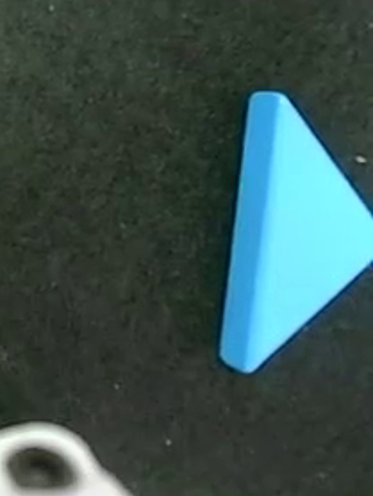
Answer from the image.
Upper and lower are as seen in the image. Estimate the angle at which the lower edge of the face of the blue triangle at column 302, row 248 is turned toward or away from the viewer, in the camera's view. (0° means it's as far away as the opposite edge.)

16° away

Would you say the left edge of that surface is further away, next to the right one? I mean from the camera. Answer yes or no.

no

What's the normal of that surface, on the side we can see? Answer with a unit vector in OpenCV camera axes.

x=0.51, y=0.22, z=-0.83

